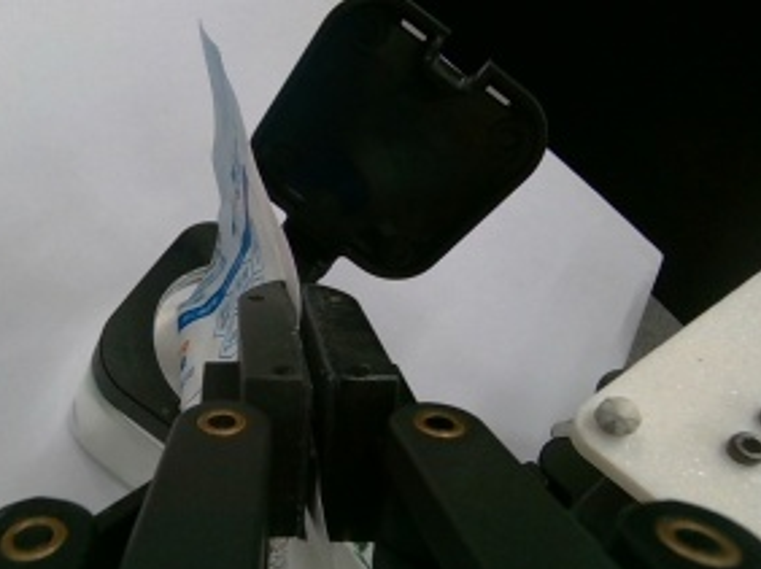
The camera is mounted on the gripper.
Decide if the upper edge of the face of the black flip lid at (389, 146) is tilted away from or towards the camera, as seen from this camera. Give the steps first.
Normal (right, down, forward): (-0.19, 0.50, -0.84)
Result: towards the camera
